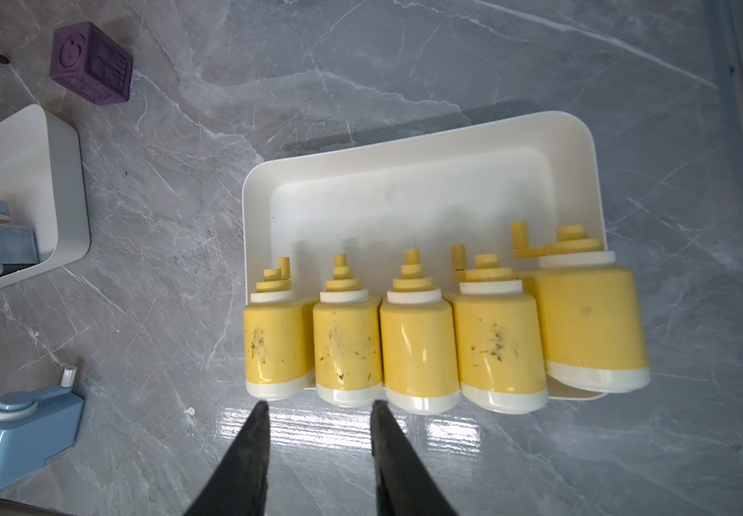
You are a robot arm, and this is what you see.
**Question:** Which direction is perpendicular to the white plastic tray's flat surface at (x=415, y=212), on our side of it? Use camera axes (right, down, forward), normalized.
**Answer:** (-0.10, -0.06, -0.99)

